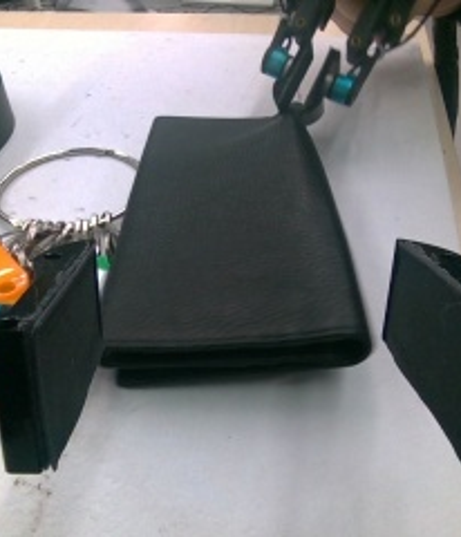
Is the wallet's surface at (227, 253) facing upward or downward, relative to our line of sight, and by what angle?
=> 49° upward
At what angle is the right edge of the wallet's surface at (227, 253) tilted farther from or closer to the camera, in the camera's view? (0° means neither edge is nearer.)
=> 6° closer to the camera
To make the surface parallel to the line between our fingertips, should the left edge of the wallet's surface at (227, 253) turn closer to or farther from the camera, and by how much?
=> turn it 6° closer to the camera
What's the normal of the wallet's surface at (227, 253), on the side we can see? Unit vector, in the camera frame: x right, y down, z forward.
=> (-0.07, -0.73, -0.68)
